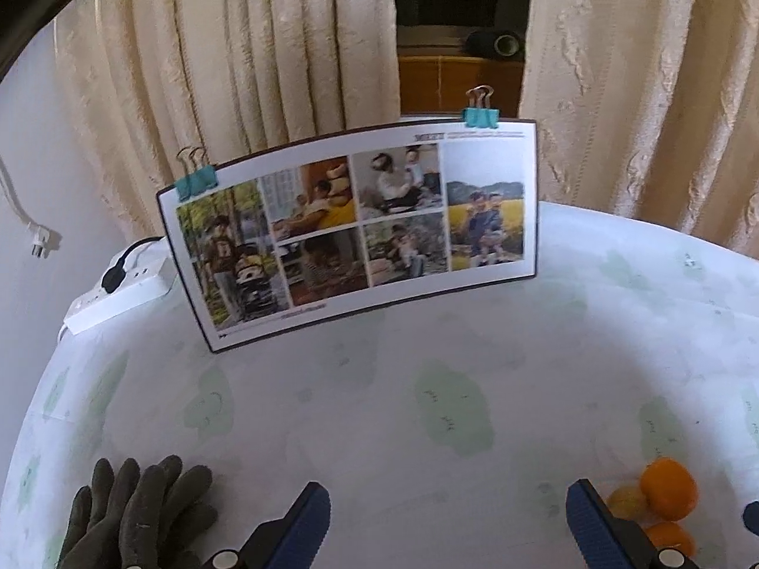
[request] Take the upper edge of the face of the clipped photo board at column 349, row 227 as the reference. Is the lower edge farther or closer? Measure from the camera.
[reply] farther
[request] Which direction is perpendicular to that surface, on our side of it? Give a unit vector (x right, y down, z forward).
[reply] x=0.15, y=0.35, z=-0.92
